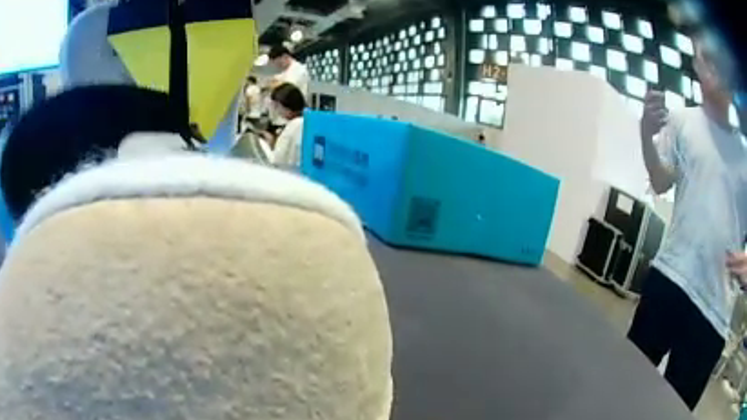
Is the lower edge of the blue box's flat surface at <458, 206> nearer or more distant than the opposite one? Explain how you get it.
Normal (right, down, forward): (0.44, 0.27, -0.85)
Result: more distant

